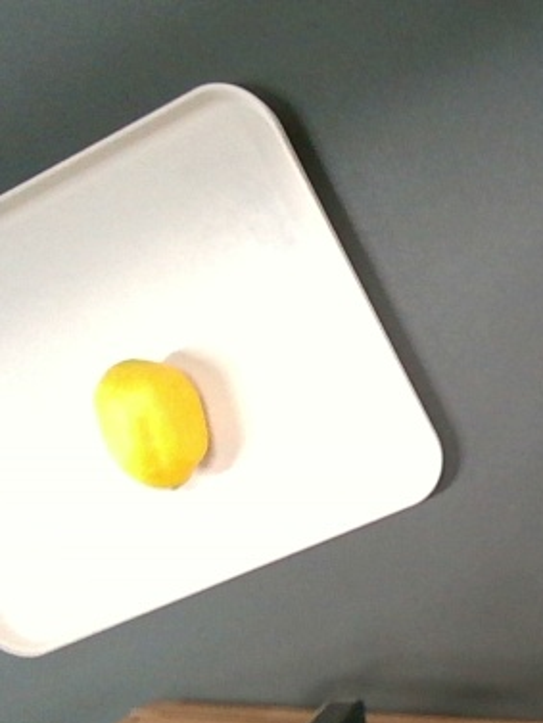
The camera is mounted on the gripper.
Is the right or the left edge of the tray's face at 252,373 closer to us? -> right
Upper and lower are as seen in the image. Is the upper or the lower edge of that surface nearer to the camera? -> upper
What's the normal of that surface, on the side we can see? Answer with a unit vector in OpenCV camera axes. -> x=-0.49, y=0.14, z=-0.86
